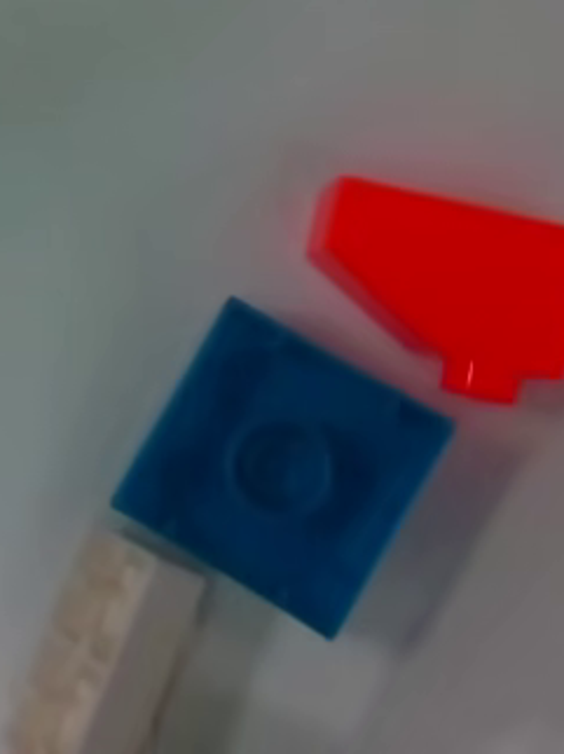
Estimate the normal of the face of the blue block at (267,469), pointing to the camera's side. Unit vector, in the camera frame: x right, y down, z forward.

x=0.14, y=-0.01, z=-0.99

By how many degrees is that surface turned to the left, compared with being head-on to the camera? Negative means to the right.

-7

